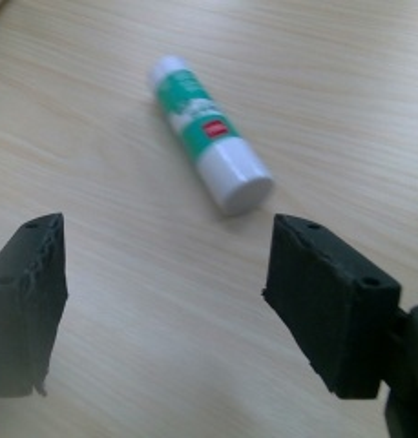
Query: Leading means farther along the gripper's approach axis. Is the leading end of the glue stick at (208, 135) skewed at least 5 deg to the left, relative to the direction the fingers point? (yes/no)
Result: yes
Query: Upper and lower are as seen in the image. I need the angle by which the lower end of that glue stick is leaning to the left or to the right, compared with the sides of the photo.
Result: 33 deg right
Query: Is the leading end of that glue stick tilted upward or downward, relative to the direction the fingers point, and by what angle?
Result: 36 deg up
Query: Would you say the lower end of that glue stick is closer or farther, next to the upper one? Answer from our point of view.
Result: closer
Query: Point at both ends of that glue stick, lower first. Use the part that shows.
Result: (255, 207) and (159, 60)
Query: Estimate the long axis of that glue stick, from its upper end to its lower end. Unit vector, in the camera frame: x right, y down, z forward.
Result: [0.41, 0.76, -0.50]
